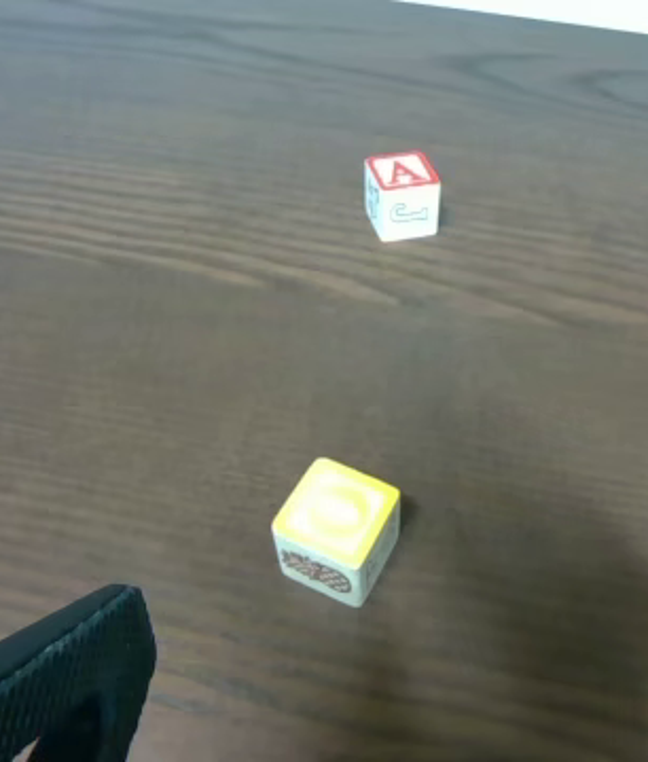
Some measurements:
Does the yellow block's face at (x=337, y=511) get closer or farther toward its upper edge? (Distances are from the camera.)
farther

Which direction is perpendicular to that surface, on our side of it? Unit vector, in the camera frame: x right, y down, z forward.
[-0.11, -0.62, -0.78]

